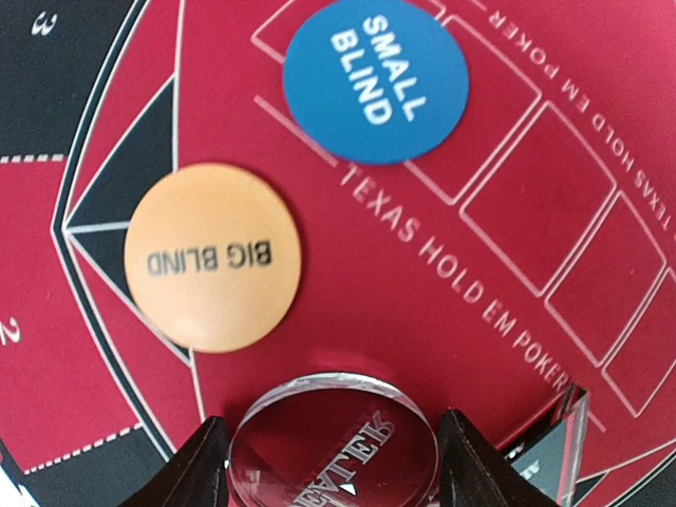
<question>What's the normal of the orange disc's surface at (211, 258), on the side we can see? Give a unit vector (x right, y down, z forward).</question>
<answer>[0.02, 0.07, -1.00]</answer>
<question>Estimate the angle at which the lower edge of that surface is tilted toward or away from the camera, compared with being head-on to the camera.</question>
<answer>Away by 5°.</answer>
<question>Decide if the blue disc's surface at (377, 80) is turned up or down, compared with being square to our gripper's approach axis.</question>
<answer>Up.</answer>
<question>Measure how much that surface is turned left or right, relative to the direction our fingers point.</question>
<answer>Left by 2°.</answer>
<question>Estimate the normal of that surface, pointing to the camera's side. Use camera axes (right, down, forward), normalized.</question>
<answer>[0.00, 0.07, -1.00]</answer>
